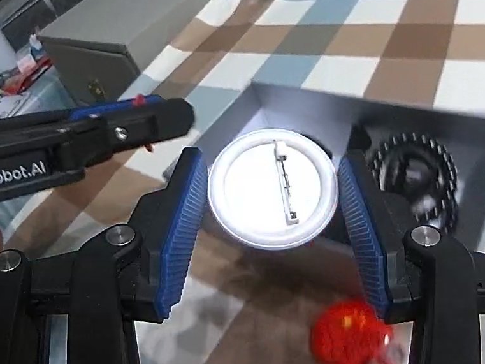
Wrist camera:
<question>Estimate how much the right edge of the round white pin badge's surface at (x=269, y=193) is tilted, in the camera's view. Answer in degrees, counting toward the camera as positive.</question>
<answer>1</answer>
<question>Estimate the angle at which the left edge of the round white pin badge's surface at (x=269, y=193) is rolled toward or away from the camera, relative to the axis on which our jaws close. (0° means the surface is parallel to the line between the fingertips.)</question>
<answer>0 degrees</answer>
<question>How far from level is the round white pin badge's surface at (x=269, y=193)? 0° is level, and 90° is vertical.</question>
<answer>24 degrees</answer>
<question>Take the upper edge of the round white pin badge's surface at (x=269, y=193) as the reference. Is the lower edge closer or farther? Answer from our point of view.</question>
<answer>Closer</answer>
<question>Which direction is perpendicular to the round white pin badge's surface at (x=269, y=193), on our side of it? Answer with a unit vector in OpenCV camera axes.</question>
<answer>x=-0.07, y=-0.41, z=-0.91</answer>
